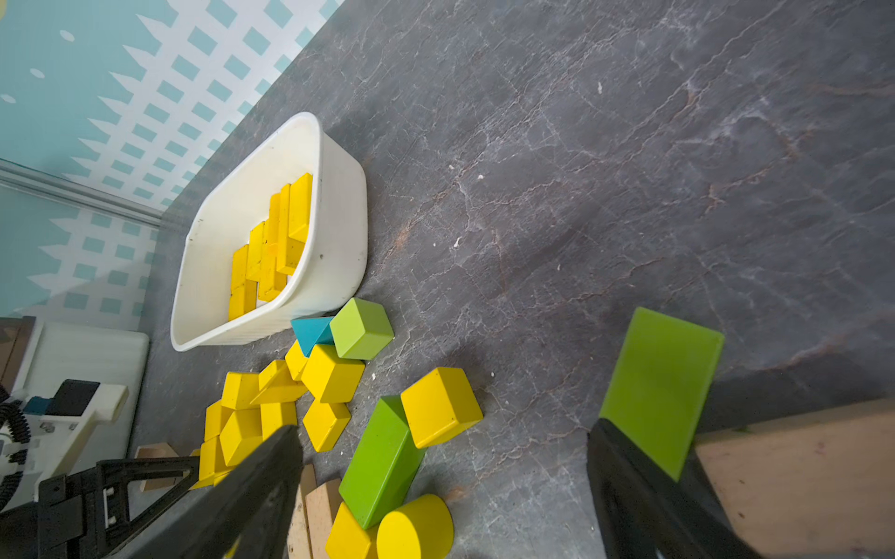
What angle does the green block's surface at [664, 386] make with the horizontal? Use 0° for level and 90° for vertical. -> 2°
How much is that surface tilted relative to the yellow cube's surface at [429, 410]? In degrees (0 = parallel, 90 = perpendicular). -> 3°
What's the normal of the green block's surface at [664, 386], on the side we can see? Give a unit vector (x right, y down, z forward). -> [-0.56, -0.26, -0.78]
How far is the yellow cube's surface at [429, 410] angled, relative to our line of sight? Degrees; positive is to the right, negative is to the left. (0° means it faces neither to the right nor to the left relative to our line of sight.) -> -35
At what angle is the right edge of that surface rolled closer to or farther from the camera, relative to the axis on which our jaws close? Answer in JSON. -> {"direction": "closer", "degrees": 33}
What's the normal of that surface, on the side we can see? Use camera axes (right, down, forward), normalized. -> [-0.53, -0.23, -0.82]
